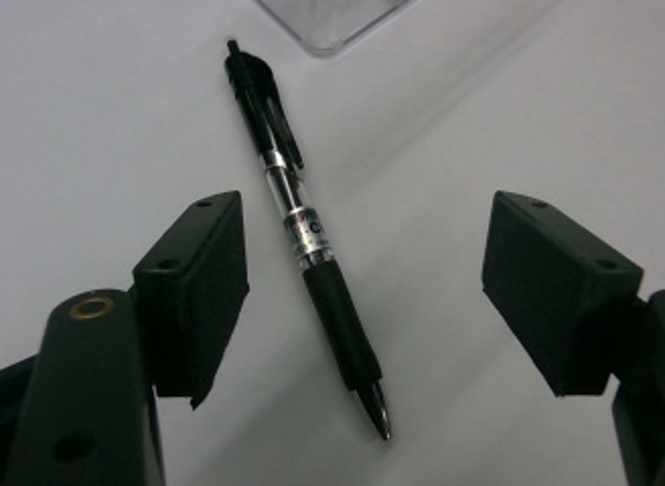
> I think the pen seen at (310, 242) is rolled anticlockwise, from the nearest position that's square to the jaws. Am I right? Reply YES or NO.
YES
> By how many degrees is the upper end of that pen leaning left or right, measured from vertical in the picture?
21° left.
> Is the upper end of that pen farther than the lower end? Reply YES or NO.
YES
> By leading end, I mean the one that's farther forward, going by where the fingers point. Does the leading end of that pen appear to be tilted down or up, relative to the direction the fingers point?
Up.
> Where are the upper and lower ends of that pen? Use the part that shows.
(234, 39) and (385, 440)
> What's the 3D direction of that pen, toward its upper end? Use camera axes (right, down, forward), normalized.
x=-0.35, y=-0.89, z=0.29
